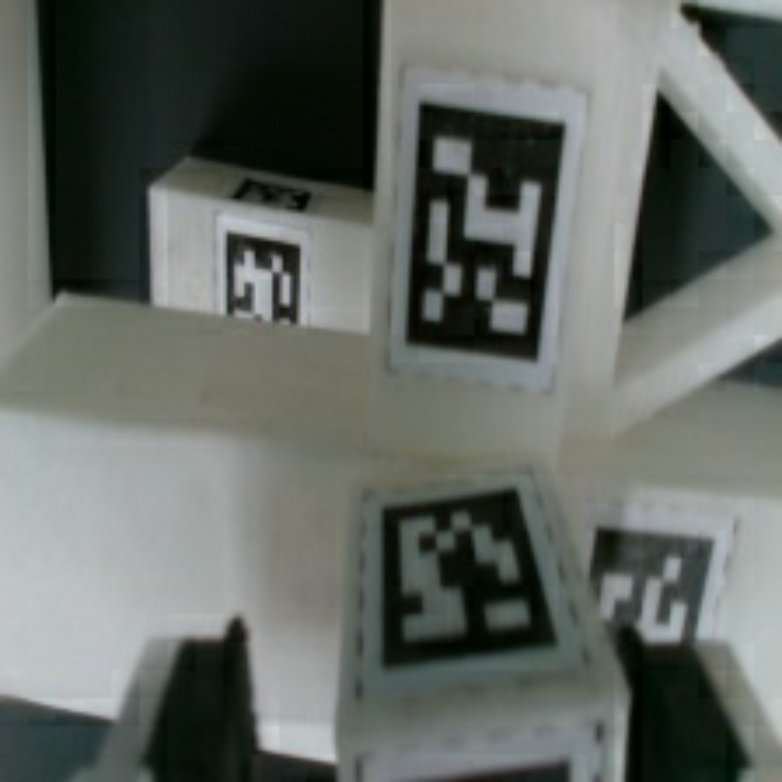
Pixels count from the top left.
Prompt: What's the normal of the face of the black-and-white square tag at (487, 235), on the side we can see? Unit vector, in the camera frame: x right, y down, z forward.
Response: x=0.00, y=0.40, z=-0.92

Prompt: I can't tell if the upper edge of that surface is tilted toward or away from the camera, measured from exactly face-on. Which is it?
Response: toward the camera

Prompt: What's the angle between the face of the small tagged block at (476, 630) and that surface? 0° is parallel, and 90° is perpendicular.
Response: 89°

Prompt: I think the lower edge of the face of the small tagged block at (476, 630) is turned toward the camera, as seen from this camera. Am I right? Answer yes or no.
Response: yes

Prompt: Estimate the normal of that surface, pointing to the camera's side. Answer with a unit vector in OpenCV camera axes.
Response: x=-0.08, y=-0.91, z=-0.41

